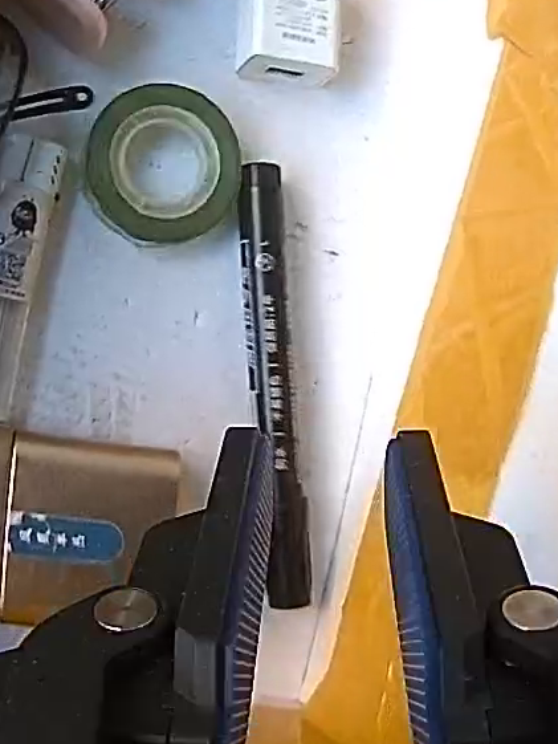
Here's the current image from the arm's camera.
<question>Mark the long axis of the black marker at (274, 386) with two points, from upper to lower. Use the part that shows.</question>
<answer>(251, 162) and (300, 609)</answer>
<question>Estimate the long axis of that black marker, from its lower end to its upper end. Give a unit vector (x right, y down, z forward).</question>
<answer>[-0.11, -0.99, -0.03]</answer>
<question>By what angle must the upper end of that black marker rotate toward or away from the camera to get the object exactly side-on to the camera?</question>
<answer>turn it 3 degrees away from the camera</answer>
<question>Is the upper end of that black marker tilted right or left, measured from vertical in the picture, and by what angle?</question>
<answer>6 degrees left</answer>
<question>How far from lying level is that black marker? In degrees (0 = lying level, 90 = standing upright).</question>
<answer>1 degree</answer>
